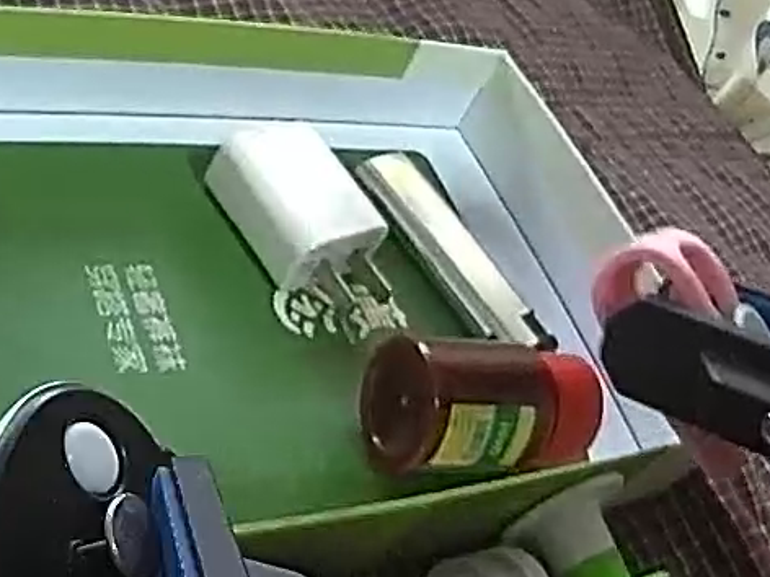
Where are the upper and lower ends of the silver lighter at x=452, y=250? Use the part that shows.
x=374, y=149 and x=526, y=354
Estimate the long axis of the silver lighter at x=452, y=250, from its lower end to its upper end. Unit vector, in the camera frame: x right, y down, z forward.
(-0.55, -0.76, 0.34)
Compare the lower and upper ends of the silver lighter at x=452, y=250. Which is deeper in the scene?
the upper end
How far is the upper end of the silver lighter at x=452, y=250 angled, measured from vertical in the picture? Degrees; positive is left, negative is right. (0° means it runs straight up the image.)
37
